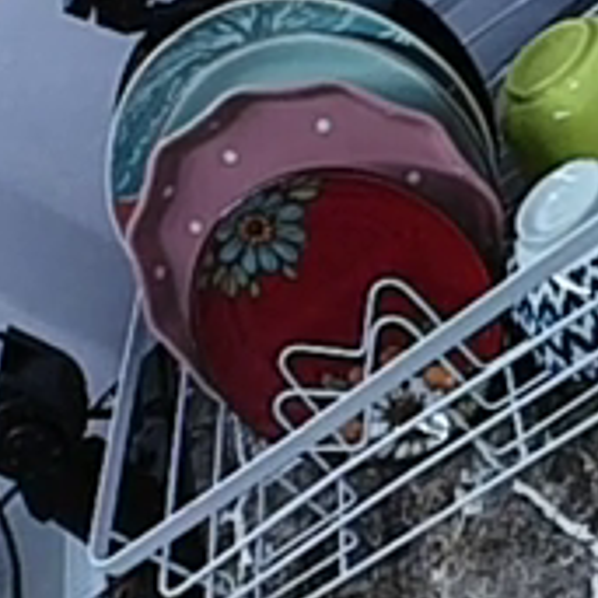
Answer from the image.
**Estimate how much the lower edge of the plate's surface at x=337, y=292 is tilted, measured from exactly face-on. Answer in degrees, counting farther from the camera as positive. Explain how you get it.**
Normal (right, down, forward): (-0.32, 0.27, -0.91)
Result: 16

